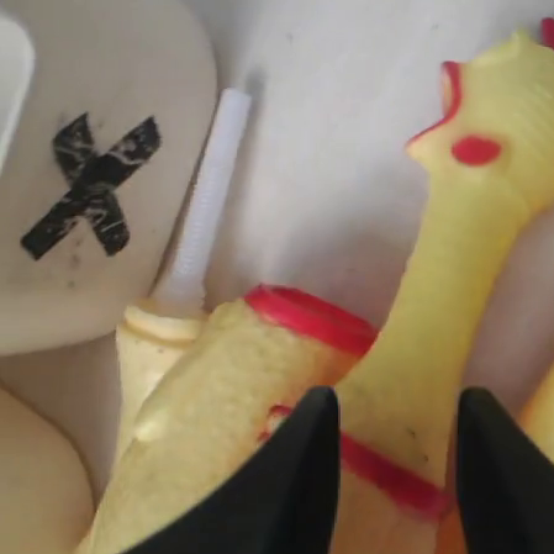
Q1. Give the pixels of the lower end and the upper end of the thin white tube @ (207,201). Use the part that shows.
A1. (175,312) and (239,90)

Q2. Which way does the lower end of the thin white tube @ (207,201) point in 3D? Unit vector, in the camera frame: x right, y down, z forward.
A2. x=-0.26, y=0.97, z=-0.01

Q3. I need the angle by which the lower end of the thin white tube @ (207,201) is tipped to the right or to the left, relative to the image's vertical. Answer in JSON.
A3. {"direction": "left", "degrees": 16}

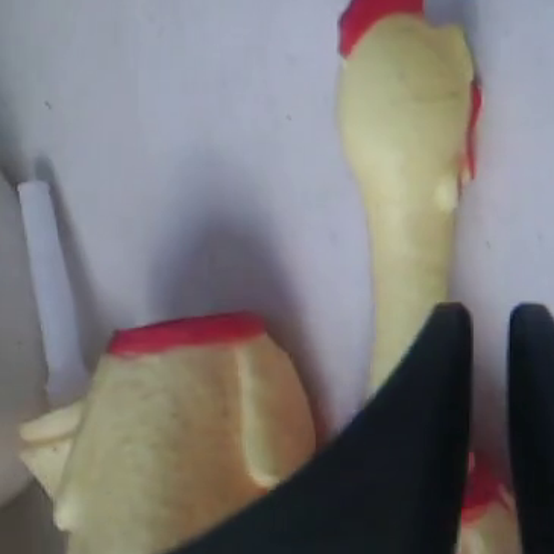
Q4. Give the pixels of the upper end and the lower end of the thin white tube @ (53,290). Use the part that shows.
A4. (32,181) and (74,402)

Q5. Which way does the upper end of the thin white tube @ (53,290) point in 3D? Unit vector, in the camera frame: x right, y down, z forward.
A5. x=-0.26, y=-0.95, z=0.19

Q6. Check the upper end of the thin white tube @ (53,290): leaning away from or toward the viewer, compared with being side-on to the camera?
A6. Away

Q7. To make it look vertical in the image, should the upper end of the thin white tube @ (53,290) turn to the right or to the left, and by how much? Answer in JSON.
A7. {"turn": "right", "degrees": 11}

